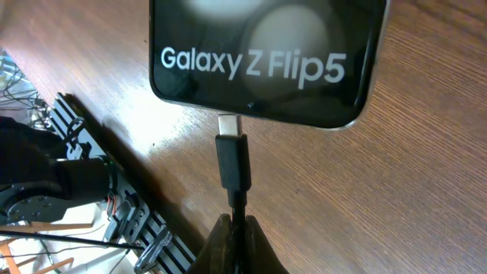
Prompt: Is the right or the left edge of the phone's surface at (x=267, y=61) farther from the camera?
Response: Left.

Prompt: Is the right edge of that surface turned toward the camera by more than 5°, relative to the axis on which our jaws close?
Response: Yes.

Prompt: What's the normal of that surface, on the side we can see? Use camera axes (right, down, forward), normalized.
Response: (-0.38, 0.17, -0.91)

